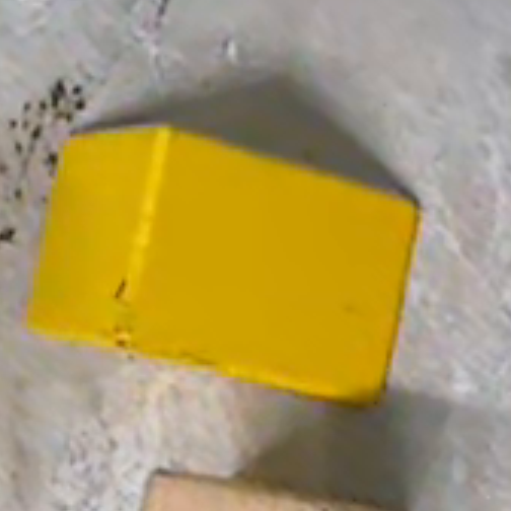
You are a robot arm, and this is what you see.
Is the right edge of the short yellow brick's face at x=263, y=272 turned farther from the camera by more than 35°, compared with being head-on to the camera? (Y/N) N
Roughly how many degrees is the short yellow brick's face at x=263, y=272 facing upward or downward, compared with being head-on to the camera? 1° upward
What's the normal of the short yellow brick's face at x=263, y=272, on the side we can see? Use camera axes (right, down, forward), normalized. x=0.43, y=-0.02, z=-0.90
